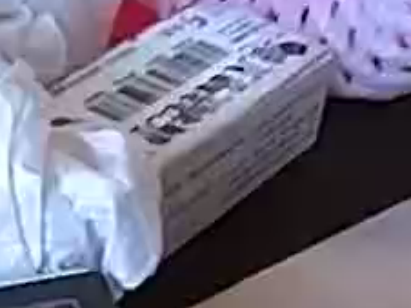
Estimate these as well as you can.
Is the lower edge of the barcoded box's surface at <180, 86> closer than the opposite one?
Yes.
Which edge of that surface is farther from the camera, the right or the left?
The right edge.
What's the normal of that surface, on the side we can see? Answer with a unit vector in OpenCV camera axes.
x=0.12, y=-0.82, z=-0.56
